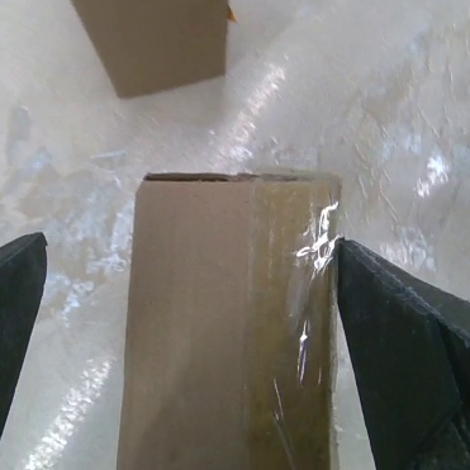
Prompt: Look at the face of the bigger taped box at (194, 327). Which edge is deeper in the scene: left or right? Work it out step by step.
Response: Normal (right, down, forward): (-0.29, -0.07, -0.95)
Result: The left edge.

